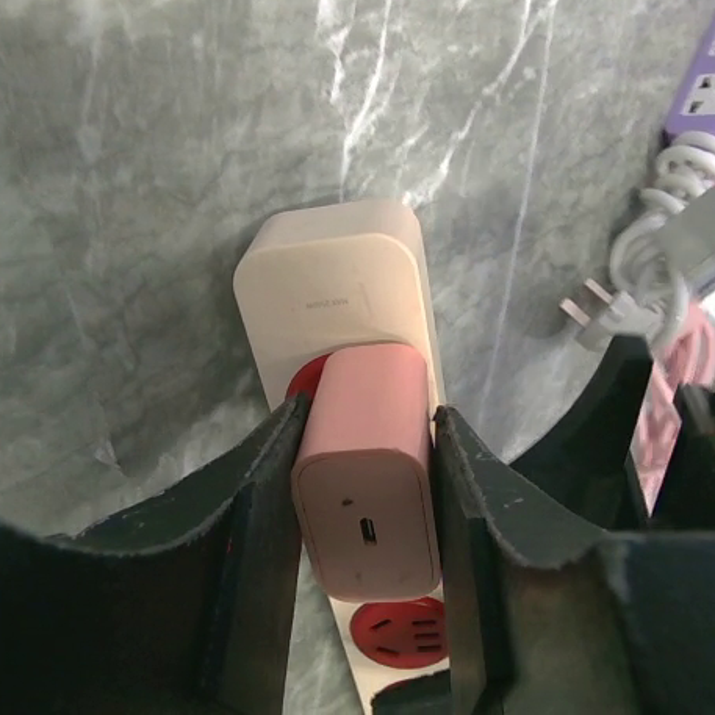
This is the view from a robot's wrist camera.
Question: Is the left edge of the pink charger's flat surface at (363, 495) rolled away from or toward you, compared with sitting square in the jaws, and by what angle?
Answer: 1° toward.

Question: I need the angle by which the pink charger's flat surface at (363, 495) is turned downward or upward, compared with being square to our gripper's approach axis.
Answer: 25° up.

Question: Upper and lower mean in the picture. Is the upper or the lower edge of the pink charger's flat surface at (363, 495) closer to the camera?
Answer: Upper.

